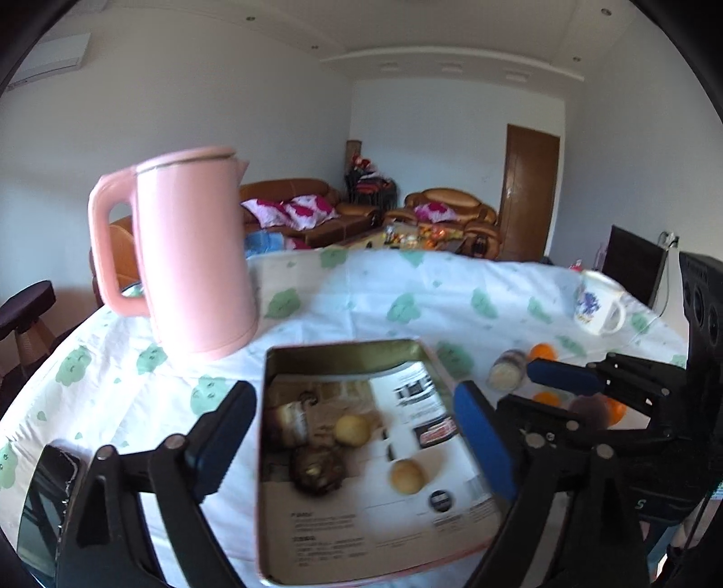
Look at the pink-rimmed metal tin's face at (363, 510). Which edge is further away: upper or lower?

the upper edge

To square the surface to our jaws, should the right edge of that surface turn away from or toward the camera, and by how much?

turn it 2 degrees toward the camera

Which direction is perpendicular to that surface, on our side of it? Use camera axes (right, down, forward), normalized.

[0.06, -0.90, -0.44]

